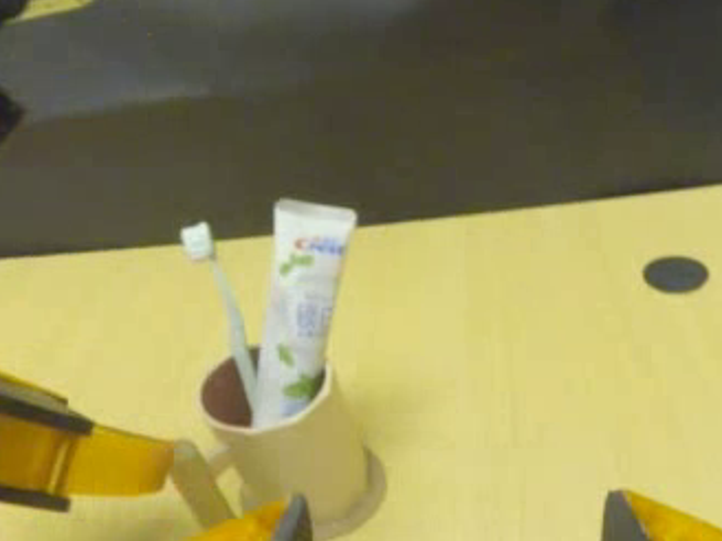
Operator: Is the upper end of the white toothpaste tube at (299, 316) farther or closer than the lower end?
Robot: closer
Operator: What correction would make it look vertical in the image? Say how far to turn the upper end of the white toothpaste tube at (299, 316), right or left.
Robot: turn it 9° left
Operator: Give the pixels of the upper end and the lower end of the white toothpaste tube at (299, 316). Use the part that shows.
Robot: (318, 204) and (284, 429)
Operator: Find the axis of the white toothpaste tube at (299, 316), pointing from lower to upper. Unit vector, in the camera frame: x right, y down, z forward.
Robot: [0.16, -0.94, -0.29]
